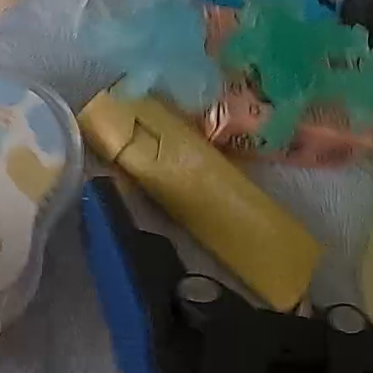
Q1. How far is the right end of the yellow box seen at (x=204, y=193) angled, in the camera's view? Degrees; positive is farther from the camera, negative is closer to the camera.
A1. 8

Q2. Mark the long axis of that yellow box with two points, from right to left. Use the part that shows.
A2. (x=309, y=294) and (x=95, y=92)

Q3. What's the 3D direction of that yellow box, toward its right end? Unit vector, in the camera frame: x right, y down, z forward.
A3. x=0.73, y=0.68, z=0.09

